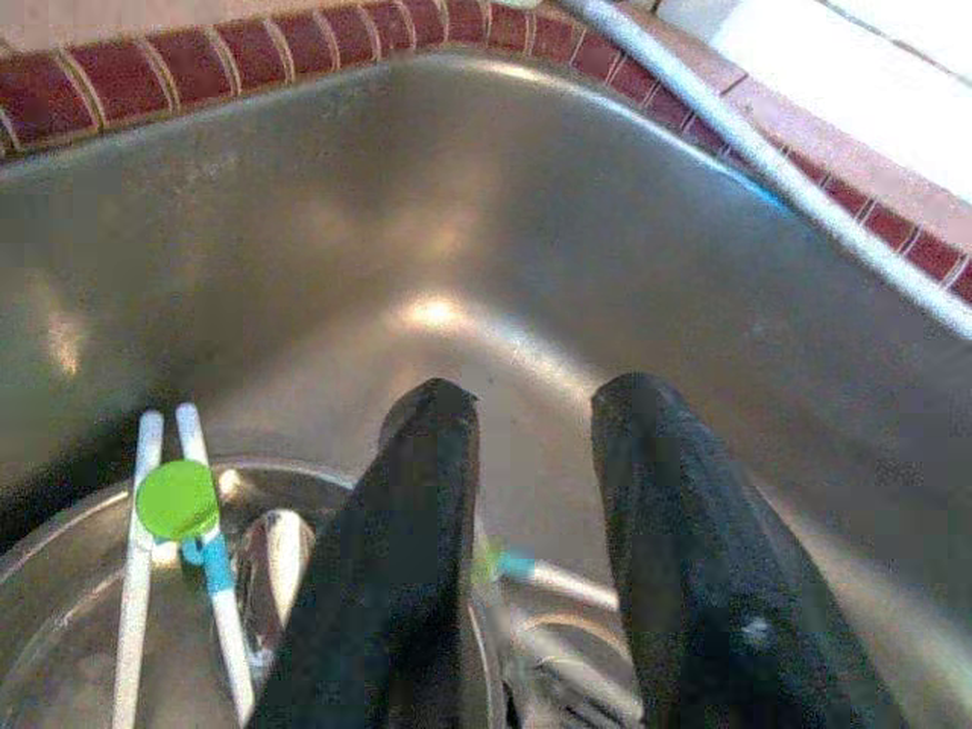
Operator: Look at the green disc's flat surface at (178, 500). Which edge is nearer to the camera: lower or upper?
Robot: lower
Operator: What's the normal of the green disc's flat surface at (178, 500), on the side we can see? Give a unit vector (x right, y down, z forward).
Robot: (0.44, -0.50, -0.75)
